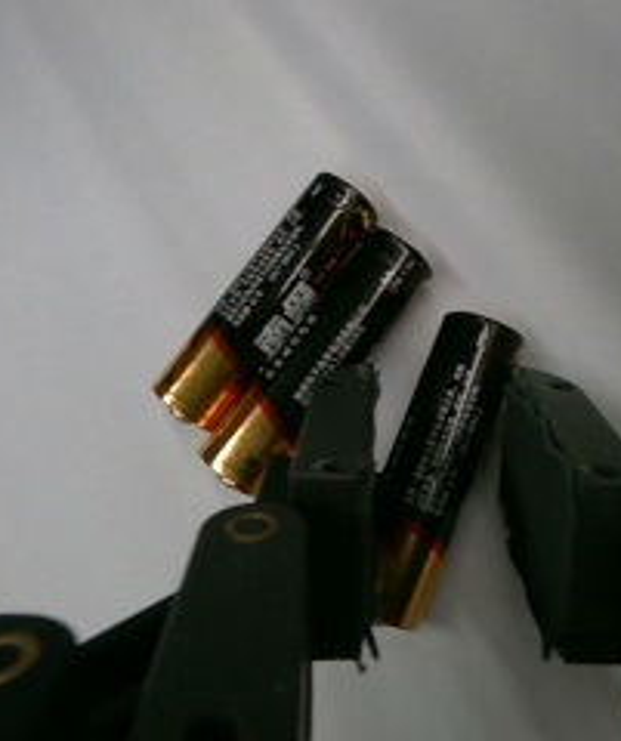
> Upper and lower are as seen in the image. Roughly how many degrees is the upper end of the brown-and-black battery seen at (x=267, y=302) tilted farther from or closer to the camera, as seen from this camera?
Closer by 1°.
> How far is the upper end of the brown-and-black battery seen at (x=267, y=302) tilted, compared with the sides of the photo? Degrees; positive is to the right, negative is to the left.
38
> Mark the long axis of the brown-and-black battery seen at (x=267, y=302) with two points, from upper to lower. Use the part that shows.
(x=356, y=190) and (x=177, y=416)
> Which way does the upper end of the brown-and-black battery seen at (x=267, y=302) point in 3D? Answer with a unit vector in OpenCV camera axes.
[0.62, -0.78, -0.06]
